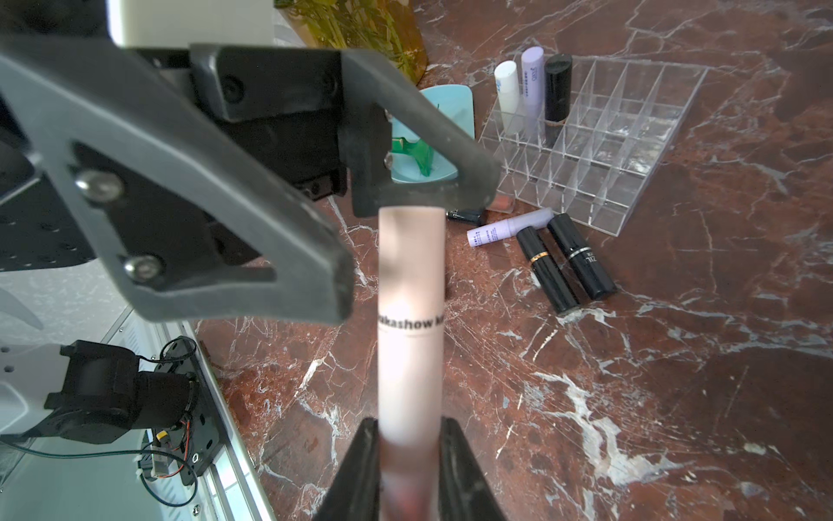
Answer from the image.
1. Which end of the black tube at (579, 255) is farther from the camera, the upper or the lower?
Upper
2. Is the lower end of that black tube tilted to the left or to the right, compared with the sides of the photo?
Right
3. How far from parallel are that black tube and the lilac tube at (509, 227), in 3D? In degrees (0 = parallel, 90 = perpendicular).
80 deg
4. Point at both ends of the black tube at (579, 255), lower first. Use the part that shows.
(606, 296) and (554, 217)
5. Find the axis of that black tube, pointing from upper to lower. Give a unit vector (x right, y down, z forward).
(0.27, 0.81, -0.51)
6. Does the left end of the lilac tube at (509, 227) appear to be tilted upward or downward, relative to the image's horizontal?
Down
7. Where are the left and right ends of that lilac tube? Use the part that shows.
(468, 240) and (553, 213)
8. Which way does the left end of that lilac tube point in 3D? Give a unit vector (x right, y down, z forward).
(-0.92, 0.27, 0.27)
